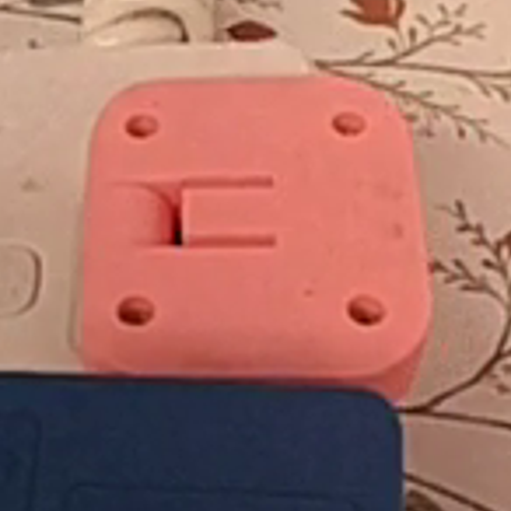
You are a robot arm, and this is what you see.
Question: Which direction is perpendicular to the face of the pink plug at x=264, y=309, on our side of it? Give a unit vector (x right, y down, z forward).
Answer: x=0.03, y=-0.59, z=-0.81

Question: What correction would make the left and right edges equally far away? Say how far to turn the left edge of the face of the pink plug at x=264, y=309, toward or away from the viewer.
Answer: turn it 3° away from the viewer

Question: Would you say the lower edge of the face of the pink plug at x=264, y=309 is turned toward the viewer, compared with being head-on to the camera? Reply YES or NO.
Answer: YES

